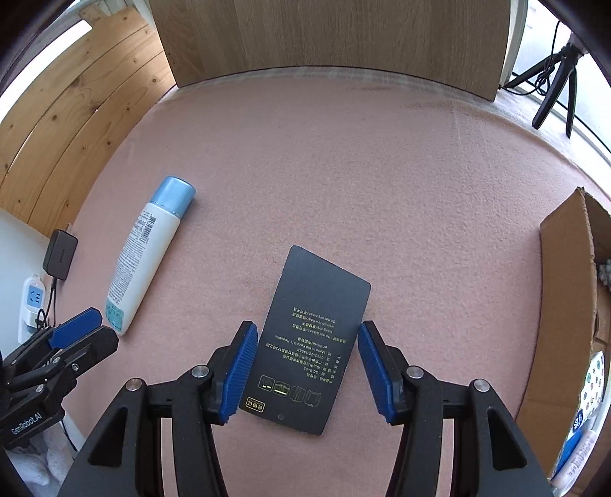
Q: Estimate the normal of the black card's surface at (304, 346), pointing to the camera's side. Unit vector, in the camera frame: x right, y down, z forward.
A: x=0.13, y=-0.25, z=-0.96
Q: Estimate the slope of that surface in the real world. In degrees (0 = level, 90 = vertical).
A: 19°
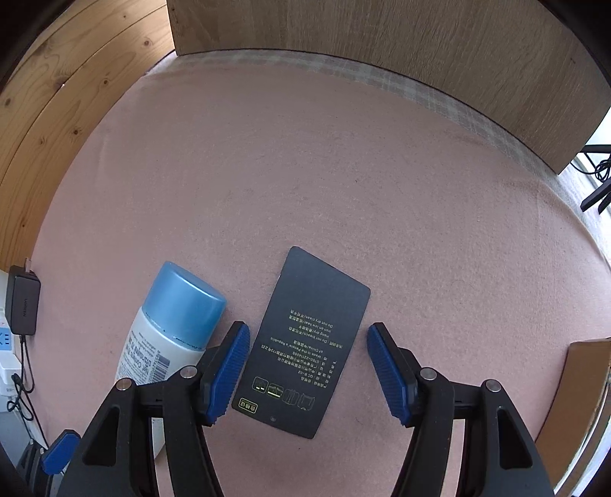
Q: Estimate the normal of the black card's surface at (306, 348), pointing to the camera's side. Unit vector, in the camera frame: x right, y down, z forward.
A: x=0.00, y=-0.28, z=-0.96
